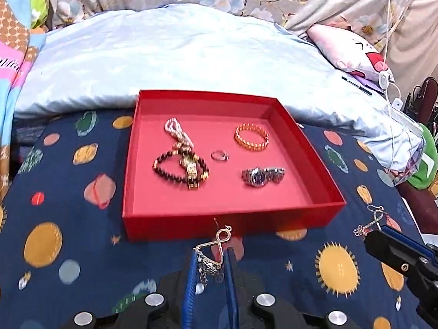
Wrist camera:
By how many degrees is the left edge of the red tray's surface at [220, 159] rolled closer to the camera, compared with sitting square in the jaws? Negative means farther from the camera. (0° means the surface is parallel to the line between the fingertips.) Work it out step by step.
Normal (right, down, forward): (0.18, -0.71, -0.68)
Line between the fingertips: (1.00, 0.01, 0.05)
Result: 8
